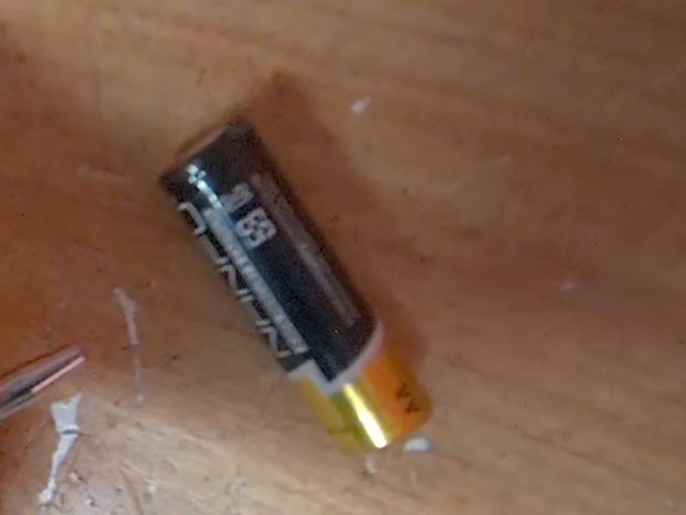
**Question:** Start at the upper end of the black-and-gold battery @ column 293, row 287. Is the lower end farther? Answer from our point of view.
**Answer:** Yes.

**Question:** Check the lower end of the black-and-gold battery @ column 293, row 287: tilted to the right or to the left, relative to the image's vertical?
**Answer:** To the right.

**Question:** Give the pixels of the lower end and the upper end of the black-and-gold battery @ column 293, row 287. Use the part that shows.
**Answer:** column 391, row 445 and column 201, row 139

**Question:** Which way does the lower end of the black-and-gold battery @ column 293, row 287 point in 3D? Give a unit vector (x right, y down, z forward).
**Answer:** x=0.49, y=0.83, z=0.26

